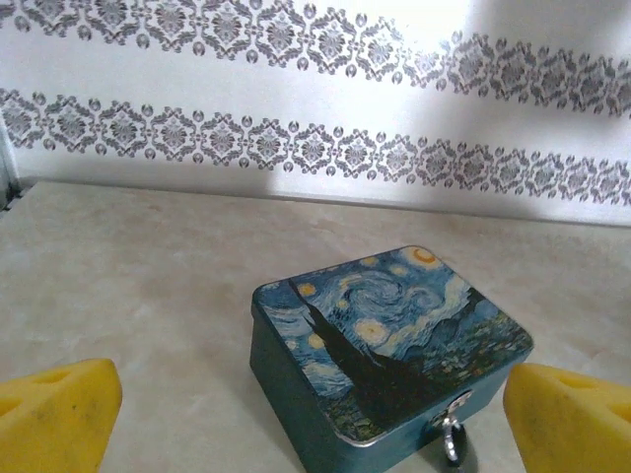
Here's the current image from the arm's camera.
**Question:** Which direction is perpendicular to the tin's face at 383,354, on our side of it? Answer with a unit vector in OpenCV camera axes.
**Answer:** (0.16, -0.81, -0.56)

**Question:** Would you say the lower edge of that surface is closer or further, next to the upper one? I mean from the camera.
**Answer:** Closer.

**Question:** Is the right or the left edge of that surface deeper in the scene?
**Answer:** The right edge.

